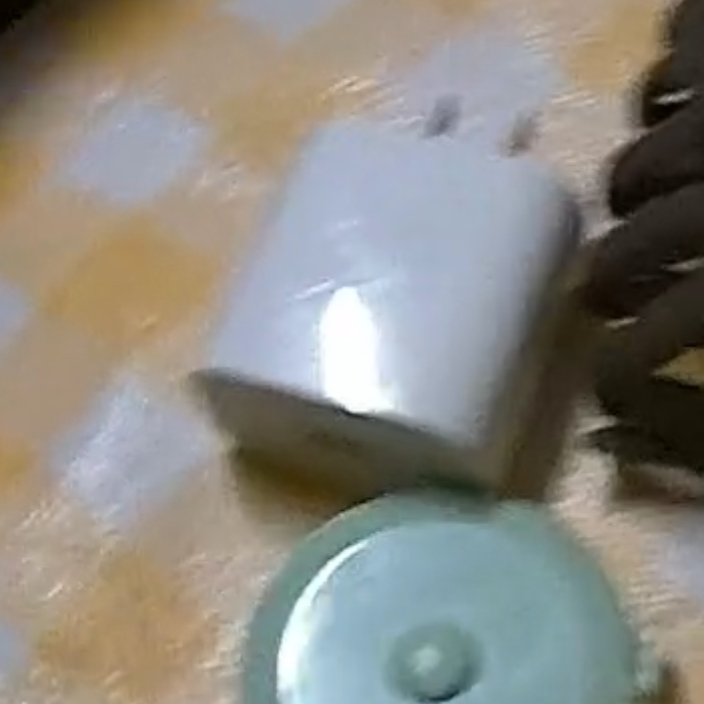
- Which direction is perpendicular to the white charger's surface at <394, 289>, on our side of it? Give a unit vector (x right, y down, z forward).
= (-0.15, -0.50, -0.85)
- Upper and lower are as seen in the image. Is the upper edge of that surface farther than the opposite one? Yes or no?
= Yes.
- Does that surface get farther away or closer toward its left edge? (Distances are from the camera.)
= Farther away.
